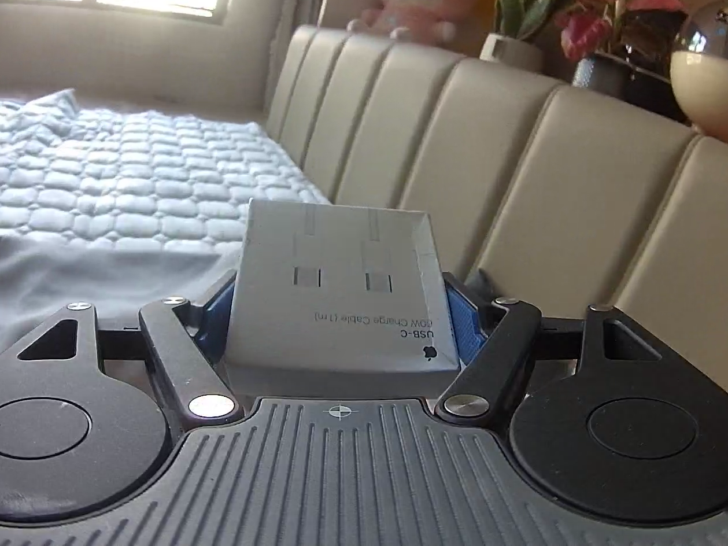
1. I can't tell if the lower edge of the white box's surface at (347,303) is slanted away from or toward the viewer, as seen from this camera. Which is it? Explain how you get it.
Normal (right, down, forward): x=0.14, y=-0.58, z=-0.80
Result: toward
